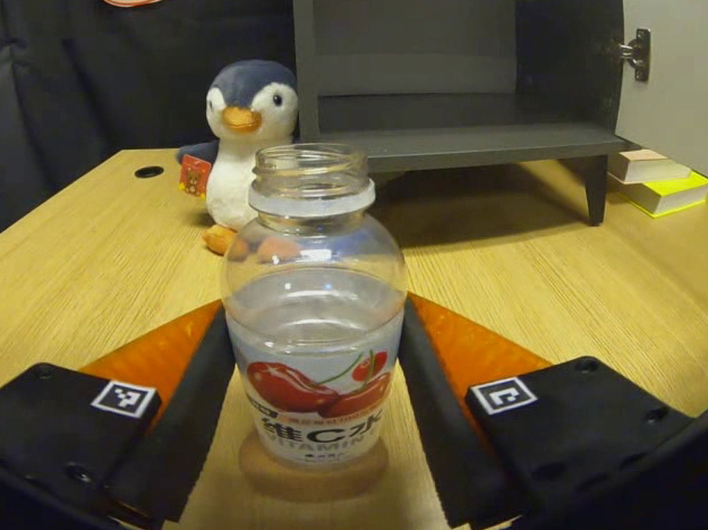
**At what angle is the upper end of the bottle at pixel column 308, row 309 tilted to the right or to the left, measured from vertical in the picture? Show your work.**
Ends: upper column 302, row 144; lower column 316, row 467
Result: 2° to the left

